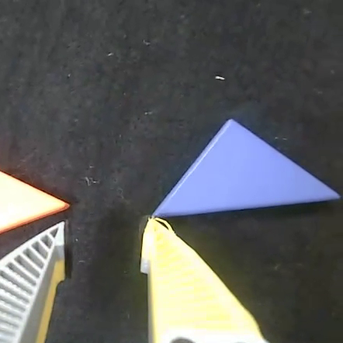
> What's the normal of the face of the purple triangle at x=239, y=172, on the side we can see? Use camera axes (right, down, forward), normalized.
(0.06, -0.11, -0.99)
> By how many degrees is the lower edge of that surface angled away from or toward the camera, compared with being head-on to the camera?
6° toward the camera
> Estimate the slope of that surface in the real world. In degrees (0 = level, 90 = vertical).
0°
